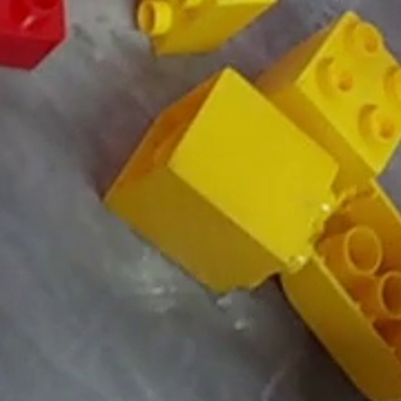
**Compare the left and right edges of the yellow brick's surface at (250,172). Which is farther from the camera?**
The right edge

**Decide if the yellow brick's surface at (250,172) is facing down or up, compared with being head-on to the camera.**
Up

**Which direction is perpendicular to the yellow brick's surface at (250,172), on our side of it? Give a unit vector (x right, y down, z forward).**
[0.52, -0.25, -0.81]

